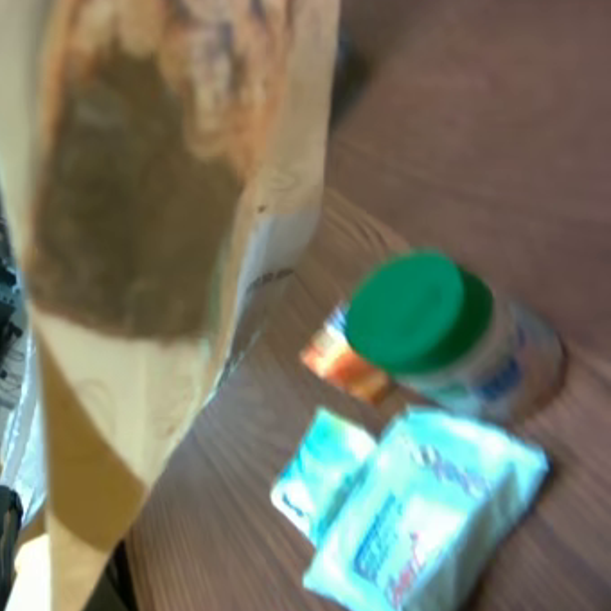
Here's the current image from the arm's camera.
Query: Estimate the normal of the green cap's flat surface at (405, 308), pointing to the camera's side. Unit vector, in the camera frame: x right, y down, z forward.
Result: [-0.61, -0.45, -0.66]
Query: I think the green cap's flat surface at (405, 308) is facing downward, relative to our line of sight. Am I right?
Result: No
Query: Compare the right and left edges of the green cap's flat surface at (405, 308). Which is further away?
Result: Left
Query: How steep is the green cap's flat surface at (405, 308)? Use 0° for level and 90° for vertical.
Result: 3 deg
